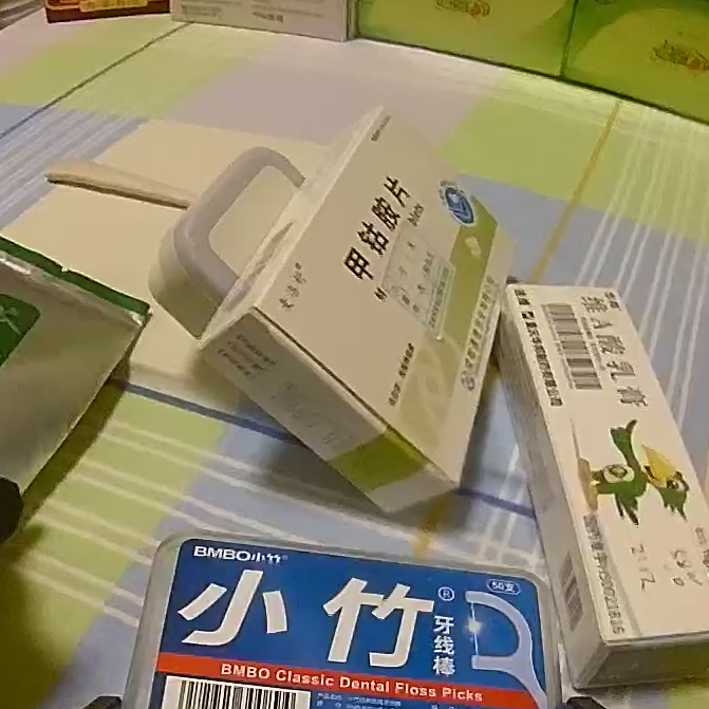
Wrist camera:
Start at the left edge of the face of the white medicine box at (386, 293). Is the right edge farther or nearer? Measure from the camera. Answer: farther
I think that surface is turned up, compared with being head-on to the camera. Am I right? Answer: yep
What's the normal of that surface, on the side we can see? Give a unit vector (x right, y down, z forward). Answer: x=0.66, y=-0.41, z=-0.63
